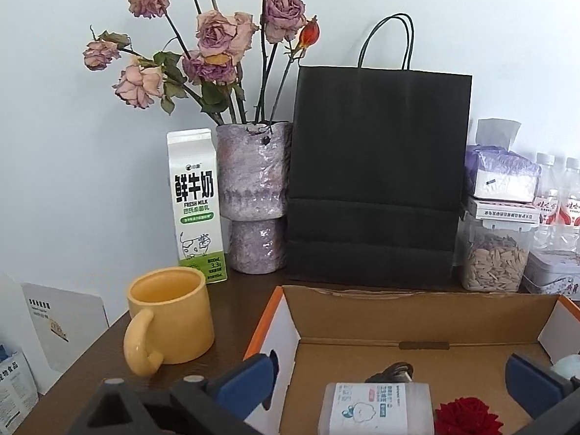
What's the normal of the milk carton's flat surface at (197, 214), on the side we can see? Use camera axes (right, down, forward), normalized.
[0.38, 0.21, -0.90]
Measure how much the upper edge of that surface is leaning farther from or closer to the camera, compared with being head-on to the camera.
12° closer
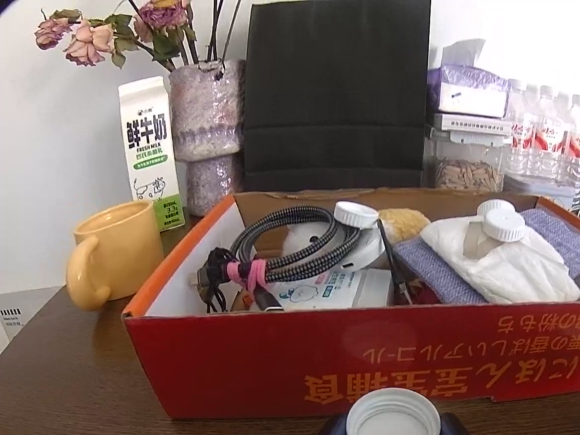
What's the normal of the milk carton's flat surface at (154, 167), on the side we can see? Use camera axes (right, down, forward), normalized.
[0.47, 0.21, -0.86]
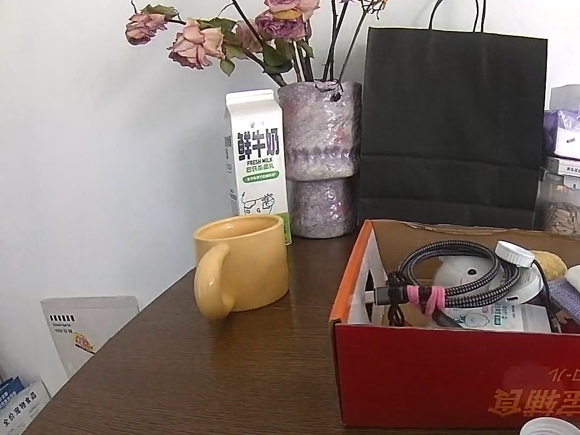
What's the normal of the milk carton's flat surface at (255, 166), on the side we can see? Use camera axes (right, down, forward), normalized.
[0.32, 0.16, -0.94]
